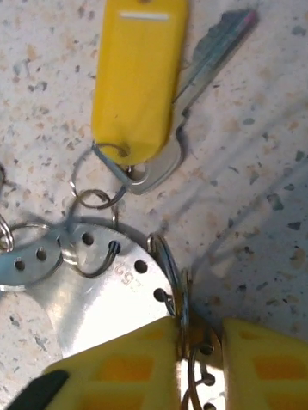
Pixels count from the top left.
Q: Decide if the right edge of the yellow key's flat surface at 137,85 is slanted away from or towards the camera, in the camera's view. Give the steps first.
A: Normal (right, down, forward): [-0.40, 0.13, -0.91]
Result: Towards
